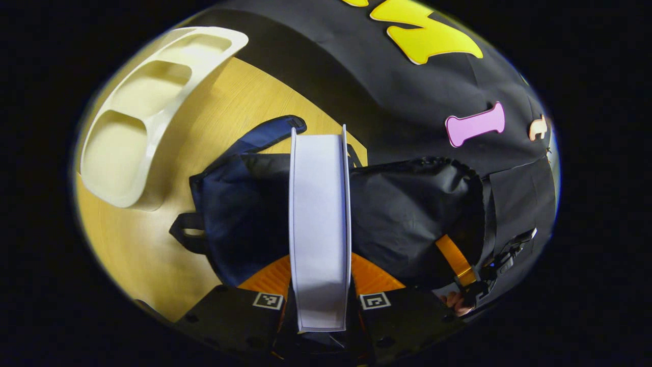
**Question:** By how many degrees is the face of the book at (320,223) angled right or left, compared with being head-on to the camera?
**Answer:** 2° left.

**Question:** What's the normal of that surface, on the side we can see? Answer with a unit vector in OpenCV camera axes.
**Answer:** [0.00, -0.20, -0.98]

